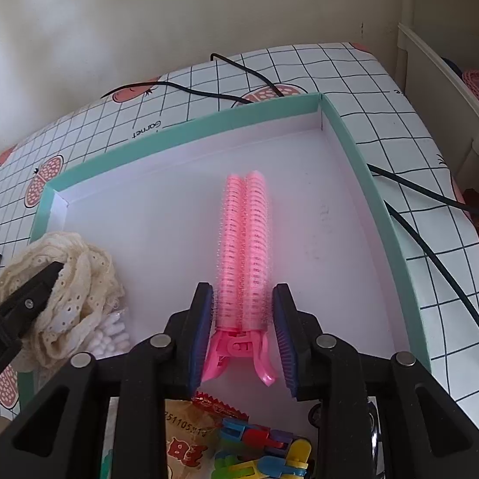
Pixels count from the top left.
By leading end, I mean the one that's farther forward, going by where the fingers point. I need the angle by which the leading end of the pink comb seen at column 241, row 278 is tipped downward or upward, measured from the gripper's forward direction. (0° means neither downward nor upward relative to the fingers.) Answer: 51 degrees up
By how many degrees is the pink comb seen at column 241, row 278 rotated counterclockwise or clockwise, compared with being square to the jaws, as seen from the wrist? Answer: 3 degrees CW
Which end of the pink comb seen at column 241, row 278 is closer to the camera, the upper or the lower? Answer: lower
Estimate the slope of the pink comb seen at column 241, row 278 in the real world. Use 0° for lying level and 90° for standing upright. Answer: 3 degrees
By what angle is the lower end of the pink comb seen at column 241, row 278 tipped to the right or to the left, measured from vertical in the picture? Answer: 2 degrees left
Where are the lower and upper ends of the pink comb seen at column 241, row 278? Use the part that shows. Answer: column 237, row 384 and column 245, row 171
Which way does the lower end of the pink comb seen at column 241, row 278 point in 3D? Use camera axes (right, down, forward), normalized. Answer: (-0.04, 0.94, -0.35)
